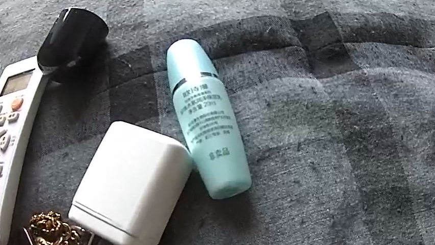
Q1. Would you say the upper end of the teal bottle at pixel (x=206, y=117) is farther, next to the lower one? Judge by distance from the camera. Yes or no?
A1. Yes.

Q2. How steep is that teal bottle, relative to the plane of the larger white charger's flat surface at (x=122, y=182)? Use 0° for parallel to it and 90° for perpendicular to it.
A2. 2°.

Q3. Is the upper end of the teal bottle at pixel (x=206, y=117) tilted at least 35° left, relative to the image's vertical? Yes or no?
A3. No.

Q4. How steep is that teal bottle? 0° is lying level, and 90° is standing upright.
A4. 3°.

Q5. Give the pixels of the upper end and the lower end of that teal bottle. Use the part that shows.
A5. (x=180, y=39) and (x=233, y=196)

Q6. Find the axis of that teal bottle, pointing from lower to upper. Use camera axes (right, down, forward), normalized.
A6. x=-0.28, y=-0.83, z=0.49

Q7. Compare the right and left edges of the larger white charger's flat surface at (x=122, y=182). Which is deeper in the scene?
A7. The left edge.

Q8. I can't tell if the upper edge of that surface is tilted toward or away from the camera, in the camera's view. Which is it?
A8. Away from the camera.

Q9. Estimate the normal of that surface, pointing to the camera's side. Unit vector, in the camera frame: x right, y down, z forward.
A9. x=-0.19, y=-0.48, z=-0.85

